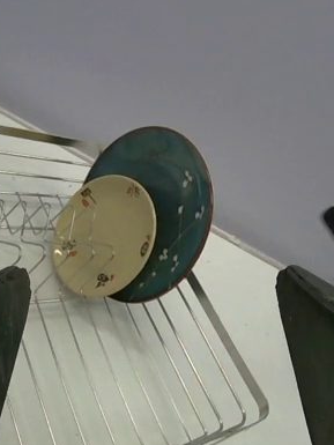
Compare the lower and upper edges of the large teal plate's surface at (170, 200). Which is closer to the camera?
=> The lower edge
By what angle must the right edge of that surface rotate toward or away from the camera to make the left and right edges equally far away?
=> Turn it 38 degrees away from the camera
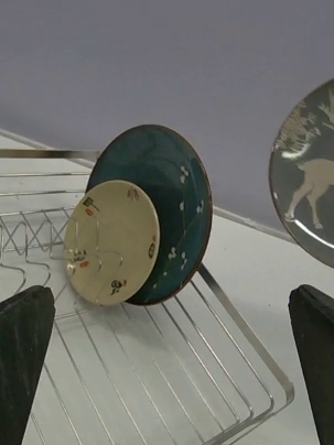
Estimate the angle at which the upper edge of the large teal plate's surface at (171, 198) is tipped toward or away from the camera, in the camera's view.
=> 5 degrees away from the camera
